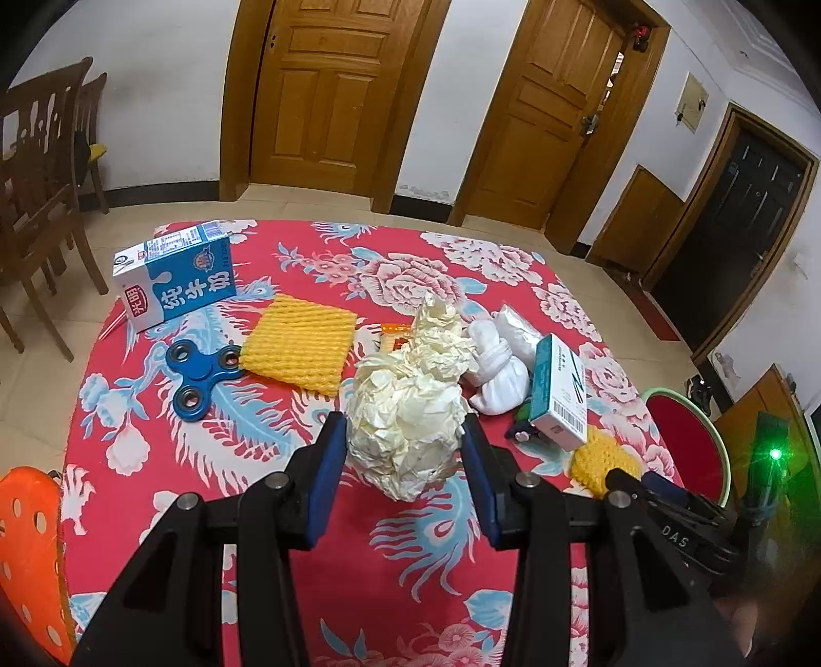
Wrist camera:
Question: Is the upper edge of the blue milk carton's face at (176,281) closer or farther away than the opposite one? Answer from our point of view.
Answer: Closer

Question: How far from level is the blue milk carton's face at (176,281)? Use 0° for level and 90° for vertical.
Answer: 89°

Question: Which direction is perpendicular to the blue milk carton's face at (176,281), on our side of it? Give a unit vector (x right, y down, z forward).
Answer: [0.65, 0.63, -0.43]

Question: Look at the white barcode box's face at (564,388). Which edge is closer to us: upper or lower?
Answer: Lower

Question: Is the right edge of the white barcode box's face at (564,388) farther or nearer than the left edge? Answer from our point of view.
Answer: Farther

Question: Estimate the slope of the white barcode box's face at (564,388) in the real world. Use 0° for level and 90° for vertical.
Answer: 17°

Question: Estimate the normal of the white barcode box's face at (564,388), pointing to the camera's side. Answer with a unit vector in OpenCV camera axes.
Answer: [0.50, -0.52, -0.69]

